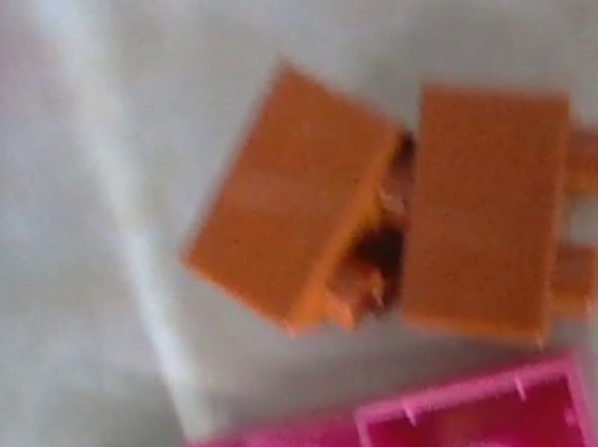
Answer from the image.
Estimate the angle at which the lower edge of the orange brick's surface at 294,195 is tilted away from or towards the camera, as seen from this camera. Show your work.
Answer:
Normal (right, down, forward): x=-0.37, y=-0.01, z=-0.93
Result: towards the camera by 2 deg
